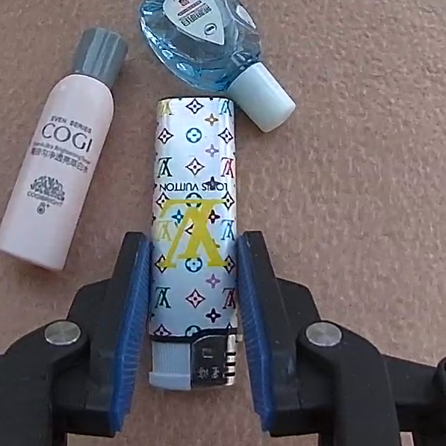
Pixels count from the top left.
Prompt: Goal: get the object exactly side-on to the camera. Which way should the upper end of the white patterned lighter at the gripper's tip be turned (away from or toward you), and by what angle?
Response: Turn it 7° toward me.

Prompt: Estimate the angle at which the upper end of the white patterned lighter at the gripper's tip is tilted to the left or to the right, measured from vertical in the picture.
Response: 2° right.

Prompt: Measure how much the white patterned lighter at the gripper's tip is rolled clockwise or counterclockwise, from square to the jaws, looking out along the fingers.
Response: 2° CW.

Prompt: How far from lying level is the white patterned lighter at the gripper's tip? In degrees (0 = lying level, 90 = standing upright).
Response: 0°.

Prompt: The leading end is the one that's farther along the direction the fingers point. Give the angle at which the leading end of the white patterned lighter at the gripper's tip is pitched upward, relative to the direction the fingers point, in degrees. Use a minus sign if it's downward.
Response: 55

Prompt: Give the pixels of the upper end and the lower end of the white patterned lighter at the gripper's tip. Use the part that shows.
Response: (200,96) and (189,390)

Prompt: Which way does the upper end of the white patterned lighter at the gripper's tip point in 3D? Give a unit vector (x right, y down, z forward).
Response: [0.02, -0.99, 0.15]

